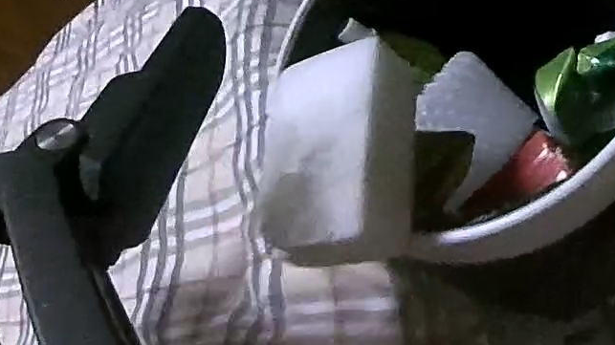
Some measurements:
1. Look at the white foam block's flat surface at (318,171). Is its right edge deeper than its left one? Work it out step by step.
Normal (right, down, forward): (-0.67, -0.29, -0.68)
Result: No
